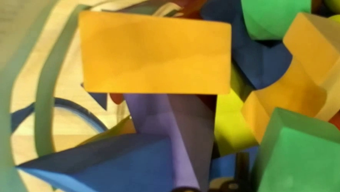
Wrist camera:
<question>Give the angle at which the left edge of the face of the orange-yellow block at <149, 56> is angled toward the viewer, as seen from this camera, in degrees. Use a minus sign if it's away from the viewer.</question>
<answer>1</answer>
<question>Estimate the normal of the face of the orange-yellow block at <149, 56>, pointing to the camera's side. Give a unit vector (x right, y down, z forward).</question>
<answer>x=0.08, y=0.15, z=-0.99</answer>
